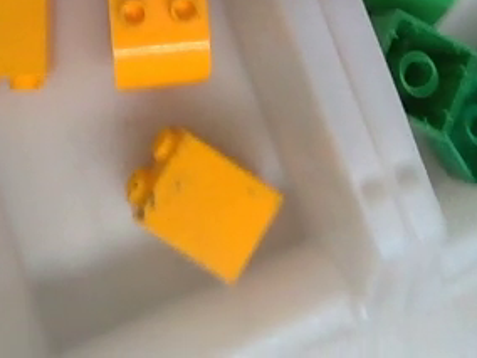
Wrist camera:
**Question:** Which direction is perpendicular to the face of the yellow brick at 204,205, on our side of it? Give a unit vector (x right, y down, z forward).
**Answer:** (0.17, 0.18, -0.97)

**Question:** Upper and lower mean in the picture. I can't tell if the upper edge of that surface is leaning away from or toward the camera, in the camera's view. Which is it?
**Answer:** toward

